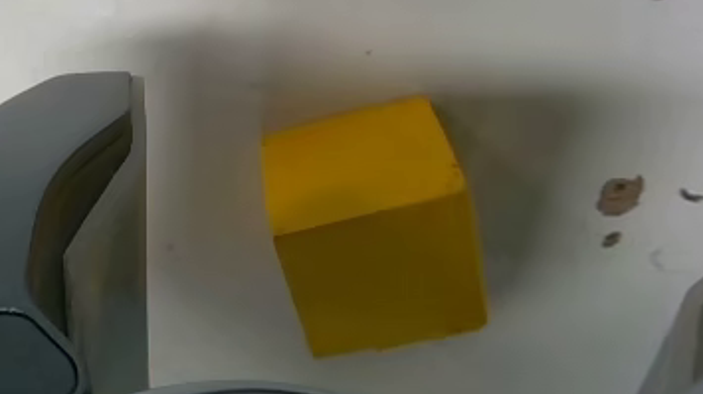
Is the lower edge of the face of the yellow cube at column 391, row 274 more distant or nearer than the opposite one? More distant
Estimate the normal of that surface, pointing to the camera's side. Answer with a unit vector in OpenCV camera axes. x=0.15, y=0.59, z=-0.79
